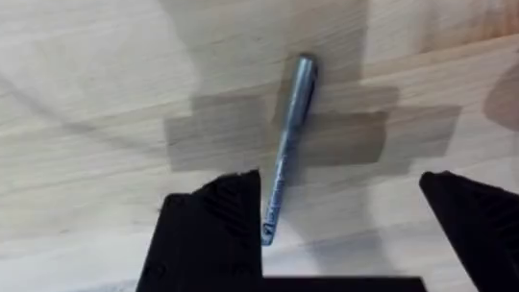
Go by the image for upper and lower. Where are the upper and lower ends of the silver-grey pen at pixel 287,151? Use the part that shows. 310,55 and 264,245
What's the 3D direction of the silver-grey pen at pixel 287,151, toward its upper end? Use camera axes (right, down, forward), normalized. (0.16, -0.84, -0.52)
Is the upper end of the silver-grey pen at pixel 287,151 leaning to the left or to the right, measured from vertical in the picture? To the right
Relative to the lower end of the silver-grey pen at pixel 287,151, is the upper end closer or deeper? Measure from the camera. Closer
